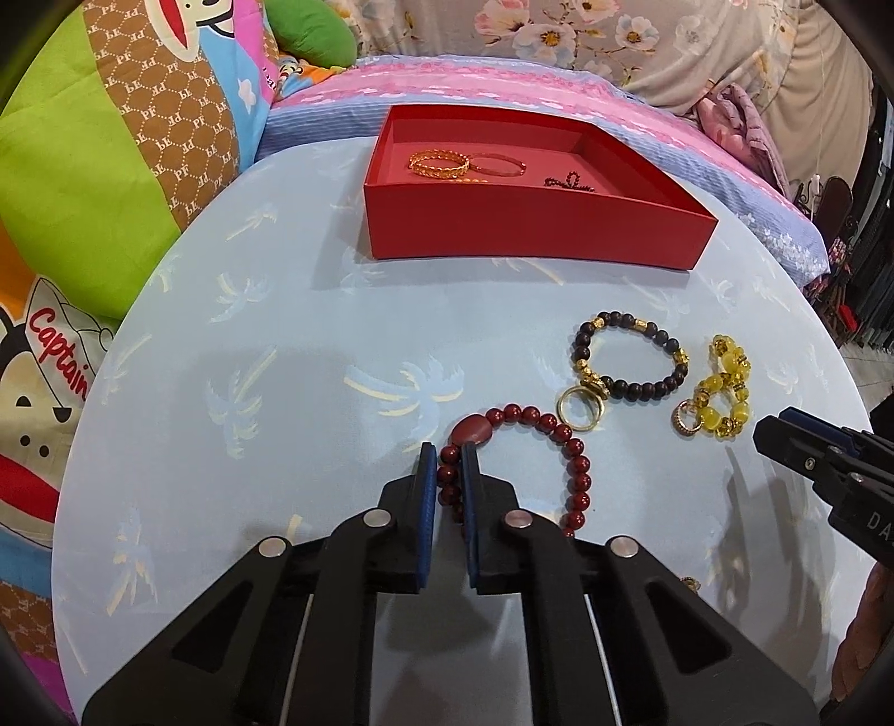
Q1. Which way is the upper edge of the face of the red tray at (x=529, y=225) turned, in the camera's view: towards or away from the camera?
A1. towards the camera

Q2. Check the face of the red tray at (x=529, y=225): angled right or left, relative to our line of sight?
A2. right

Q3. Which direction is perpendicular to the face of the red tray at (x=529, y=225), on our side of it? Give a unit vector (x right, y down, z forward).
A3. (0.08, 0.83, -0.56)

